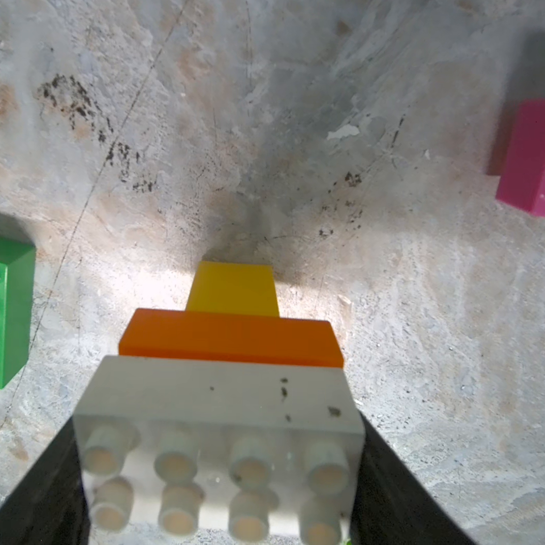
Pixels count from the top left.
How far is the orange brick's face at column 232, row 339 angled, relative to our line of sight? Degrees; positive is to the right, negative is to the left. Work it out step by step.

Normal (right, down, forward): x=0.08, y=-0.89, z=-0.45
Result: 4

